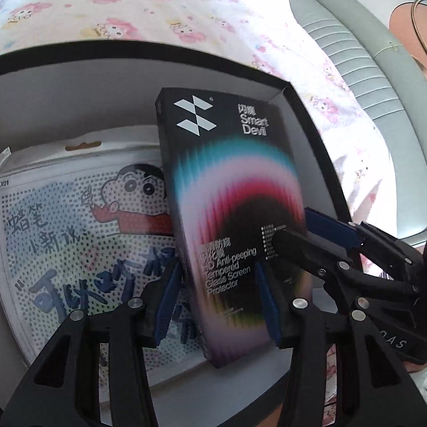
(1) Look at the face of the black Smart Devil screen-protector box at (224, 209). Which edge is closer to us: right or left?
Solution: left
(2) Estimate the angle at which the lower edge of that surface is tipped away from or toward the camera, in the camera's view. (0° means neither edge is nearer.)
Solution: 5 deg toward
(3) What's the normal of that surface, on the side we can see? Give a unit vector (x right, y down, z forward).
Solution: x=0.41, y=-0.06, z=-0.91
